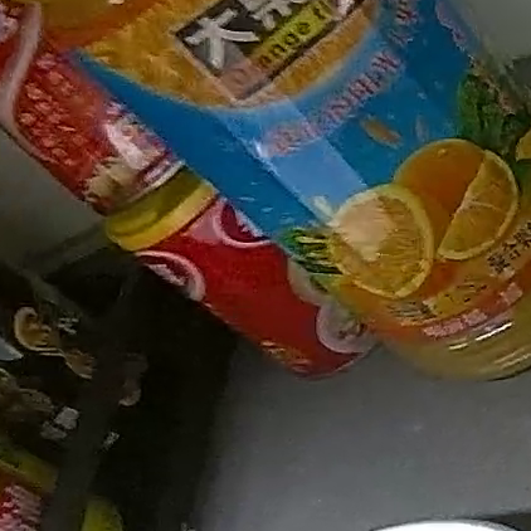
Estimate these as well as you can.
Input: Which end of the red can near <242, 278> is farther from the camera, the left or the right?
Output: The right end
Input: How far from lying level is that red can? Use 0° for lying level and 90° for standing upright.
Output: 88°
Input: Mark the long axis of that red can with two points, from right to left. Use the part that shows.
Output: <351, 371> and <133, 186>
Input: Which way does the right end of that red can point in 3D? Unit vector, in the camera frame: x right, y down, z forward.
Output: [0.65, 0.57, 0.50]
